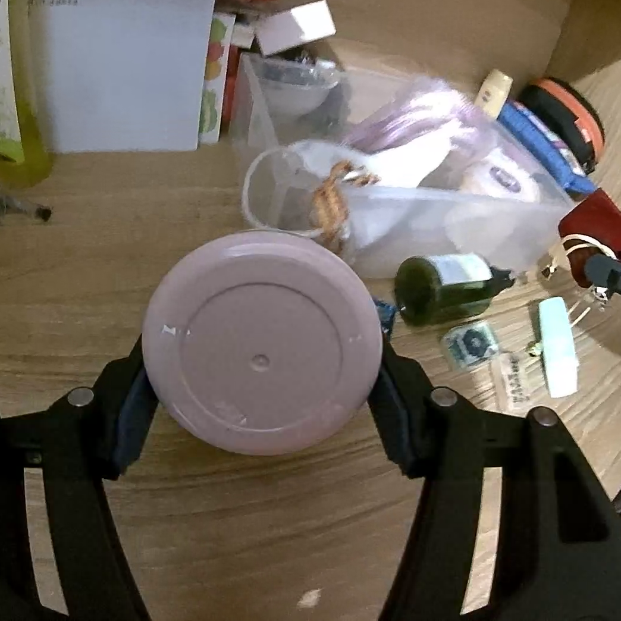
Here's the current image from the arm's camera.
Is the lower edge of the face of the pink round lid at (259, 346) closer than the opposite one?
No.
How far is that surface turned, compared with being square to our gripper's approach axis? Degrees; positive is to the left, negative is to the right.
3
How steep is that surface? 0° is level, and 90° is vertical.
46 degrees.
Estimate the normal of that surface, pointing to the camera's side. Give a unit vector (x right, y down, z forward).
(0.08, 0.20, -0.98)
